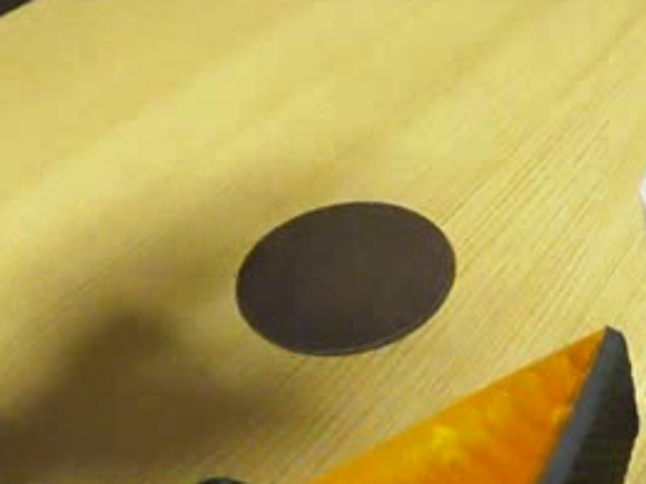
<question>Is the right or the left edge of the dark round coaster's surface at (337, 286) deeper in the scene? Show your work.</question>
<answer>Normal (right, down, forward): [-0.29, -0.69, -0.66]
Result: The left edge</answer>
